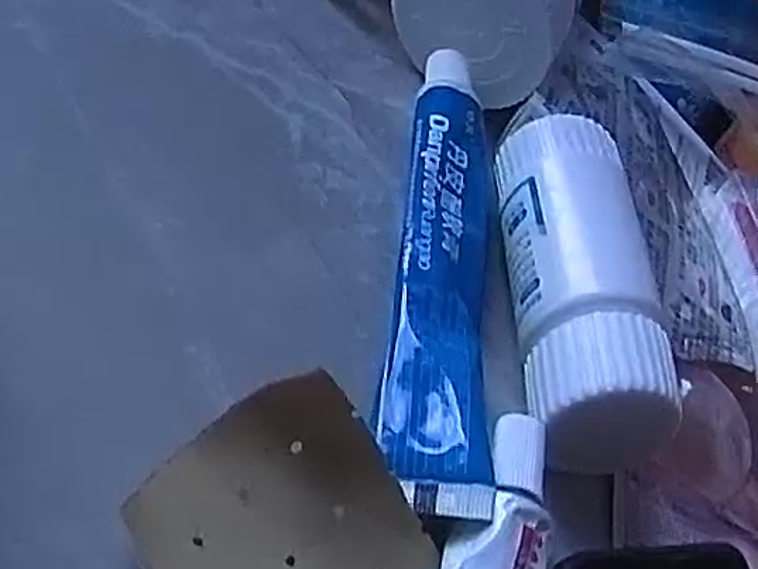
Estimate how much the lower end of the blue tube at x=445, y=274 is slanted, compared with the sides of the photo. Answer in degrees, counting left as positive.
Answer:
4
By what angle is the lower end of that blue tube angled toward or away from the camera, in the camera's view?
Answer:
40 deg toward
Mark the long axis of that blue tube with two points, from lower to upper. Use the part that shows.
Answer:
x=418, y=496 and x=448, y=51
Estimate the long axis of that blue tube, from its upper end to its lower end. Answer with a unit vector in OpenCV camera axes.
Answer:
[-0.12, 0.79, -0.61]
